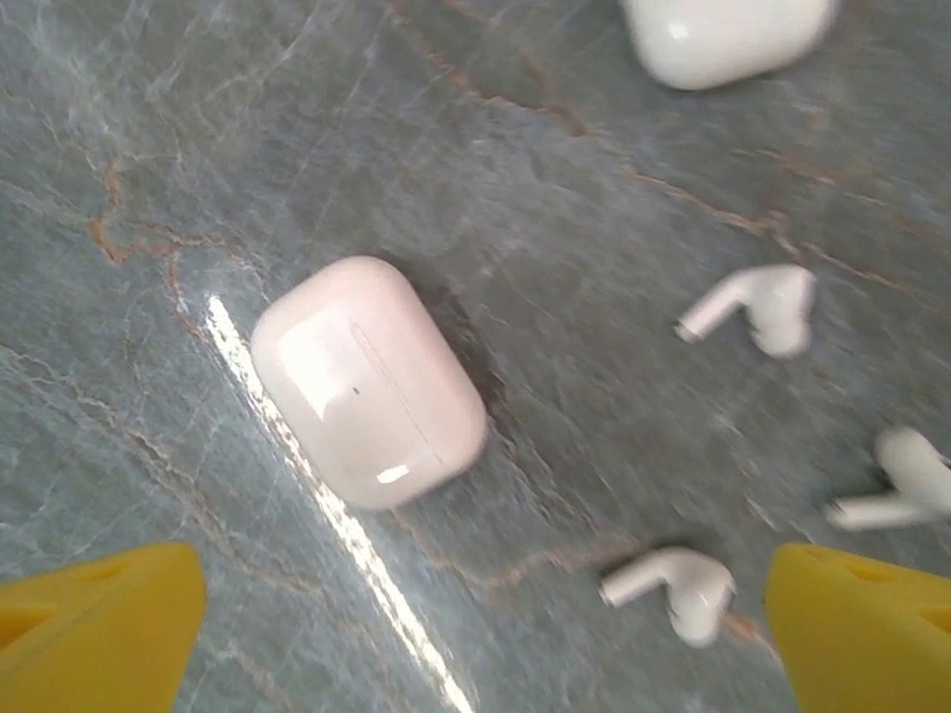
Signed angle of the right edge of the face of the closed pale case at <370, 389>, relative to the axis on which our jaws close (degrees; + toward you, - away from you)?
-1
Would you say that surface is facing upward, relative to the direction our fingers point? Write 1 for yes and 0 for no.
1
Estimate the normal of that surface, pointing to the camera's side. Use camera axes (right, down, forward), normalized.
x=0.00, y=0.07, z=-1.00
